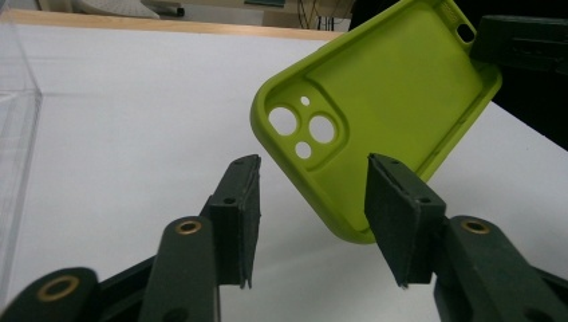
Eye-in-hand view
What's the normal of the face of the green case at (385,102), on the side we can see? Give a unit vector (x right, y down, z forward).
[0.36, -0.26, -0.90]
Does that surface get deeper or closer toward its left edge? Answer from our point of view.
Closer.
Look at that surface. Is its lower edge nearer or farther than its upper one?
Nearer.
